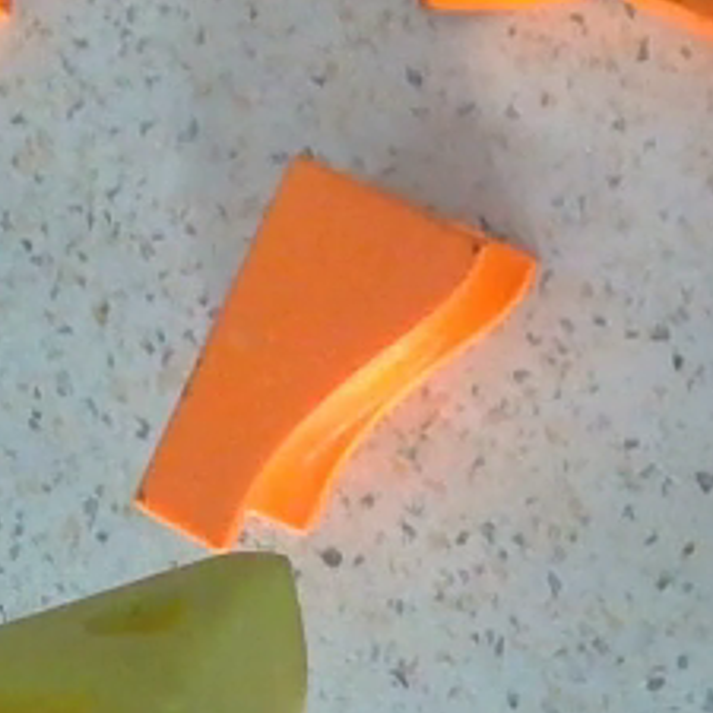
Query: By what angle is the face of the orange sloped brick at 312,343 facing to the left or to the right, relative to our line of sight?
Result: to the left by 27 deg
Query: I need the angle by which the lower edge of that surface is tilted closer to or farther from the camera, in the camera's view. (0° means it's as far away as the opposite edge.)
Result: closer to the camera by 3 deg
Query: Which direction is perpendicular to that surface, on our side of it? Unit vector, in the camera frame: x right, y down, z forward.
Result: x=-0.43, y=-0.04, z=-0.90
